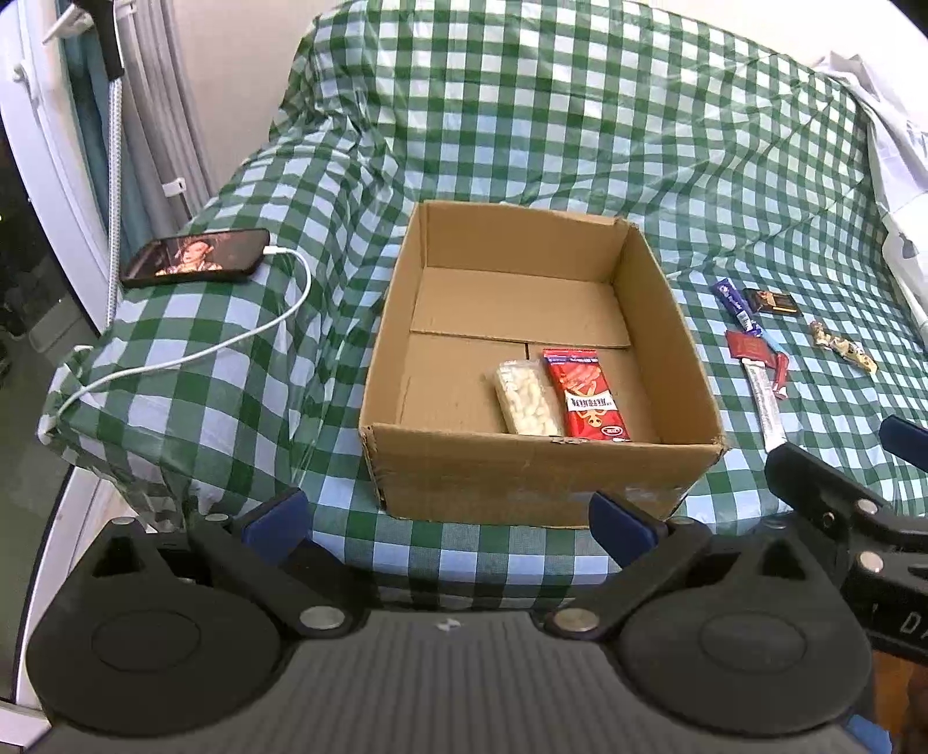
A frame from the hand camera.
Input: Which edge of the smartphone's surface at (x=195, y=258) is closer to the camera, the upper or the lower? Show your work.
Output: Normal (right, down, forward): [0.13, -0.64, -0.76]
Result: Lower.
